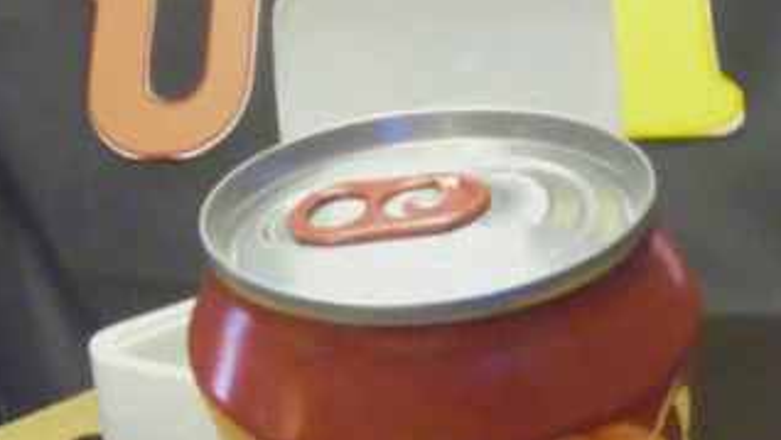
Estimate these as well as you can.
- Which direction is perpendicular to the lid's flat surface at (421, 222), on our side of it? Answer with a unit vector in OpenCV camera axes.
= [-0.16, -0.82, -0.55]
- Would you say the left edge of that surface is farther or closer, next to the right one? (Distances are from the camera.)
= Farther
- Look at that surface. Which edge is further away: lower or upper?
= The upper edge
